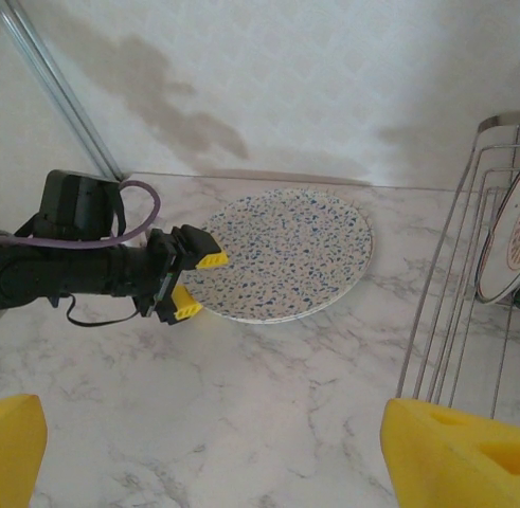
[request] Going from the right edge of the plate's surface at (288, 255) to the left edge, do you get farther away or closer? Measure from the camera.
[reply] Farther away.
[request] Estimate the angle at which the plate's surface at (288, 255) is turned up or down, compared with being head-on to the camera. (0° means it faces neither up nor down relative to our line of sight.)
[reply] Up by 44°.
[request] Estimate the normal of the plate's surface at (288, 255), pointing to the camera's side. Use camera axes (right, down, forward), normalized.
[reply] [-0.26, -0.68, -0.68]
